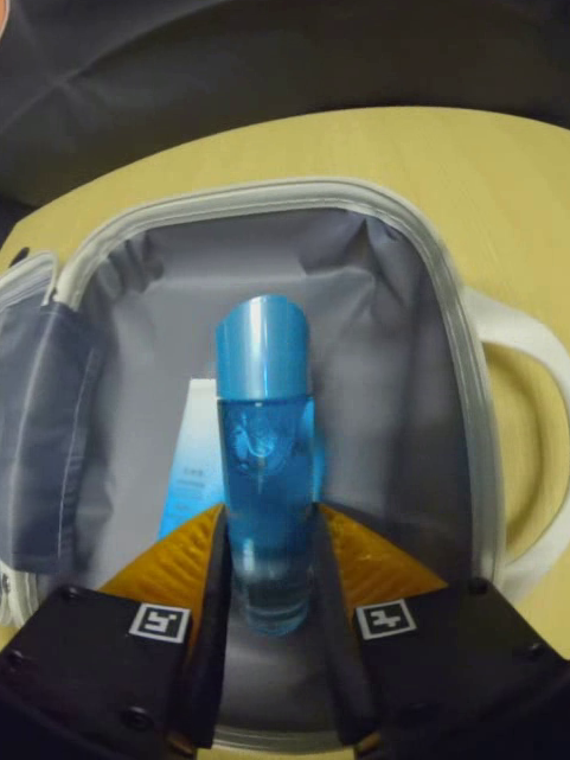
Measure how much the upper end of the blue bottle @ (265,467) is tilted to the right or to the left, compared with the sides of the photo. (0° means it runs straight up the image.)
4° left
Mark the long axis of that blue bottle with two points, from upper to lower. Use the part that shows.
(253,296) and (280,634)
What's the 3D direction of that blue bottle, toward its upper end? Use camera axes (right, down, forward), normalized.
[-0.06, -1.00, -0.03]
